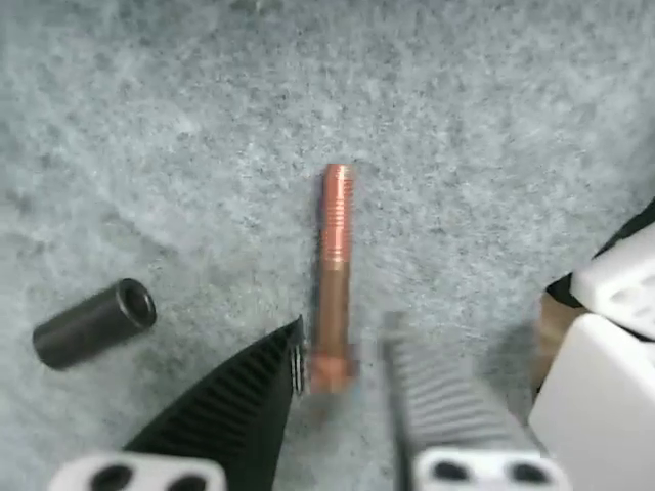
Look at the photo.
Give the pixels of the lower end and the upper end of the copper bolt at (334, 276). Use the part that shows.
(328, 392) and (339, 164)

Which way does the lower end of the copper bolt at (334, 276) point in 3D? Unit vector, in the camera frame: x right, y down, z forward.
[-0.04, 0.96, 0.27]

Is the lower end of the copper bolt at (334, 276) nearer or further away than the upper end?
further away

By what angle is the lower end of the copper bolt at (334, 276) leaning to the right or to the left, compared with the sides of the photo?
left by 3°

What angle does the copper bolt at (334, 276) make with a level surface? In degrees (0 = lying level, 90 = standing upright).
9°

